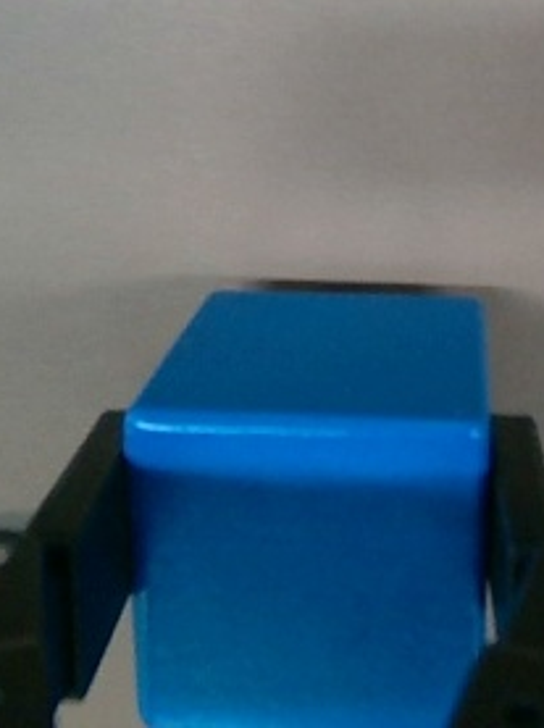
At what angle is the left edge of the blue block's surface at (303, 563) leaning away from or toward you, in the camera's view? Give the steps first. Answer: Normal (right, down, forward): (-0.13, 0.38, -0.91)
Result: 6° away.
